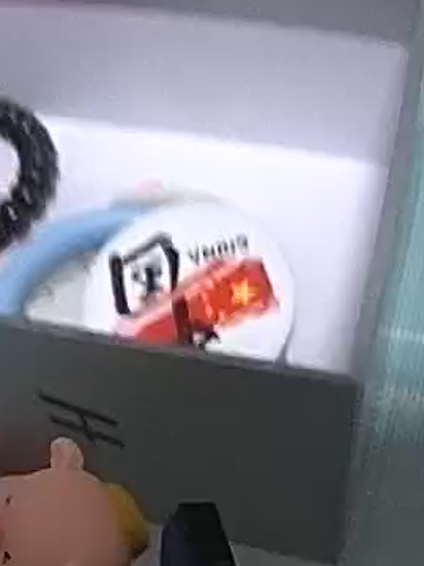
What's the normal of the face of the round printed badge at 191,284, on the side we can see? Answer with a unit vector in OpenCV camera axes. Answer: [-0.18, -0.39, -0.90]
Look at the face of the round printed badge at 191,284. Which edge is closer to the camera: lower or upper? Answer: Lower
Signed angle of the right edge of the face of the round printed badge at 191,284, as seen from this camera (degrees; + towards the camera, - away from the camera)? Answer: 12
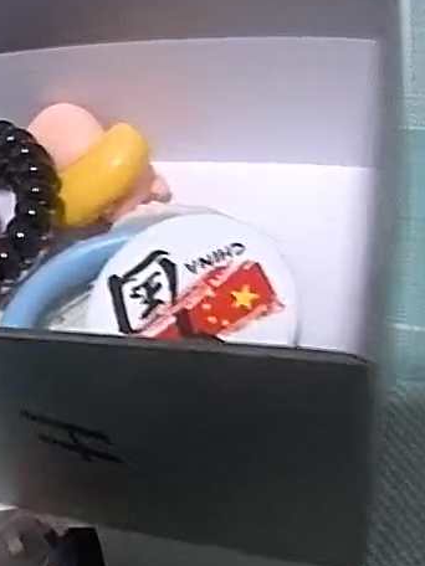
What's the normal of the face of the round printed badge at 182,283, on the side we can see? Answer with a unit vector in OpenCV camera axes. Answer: [-0.25, -0.43, -0.87]
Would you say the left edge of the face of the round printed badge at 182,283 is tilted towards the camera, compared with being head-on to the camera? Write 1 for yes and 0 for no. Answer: 0
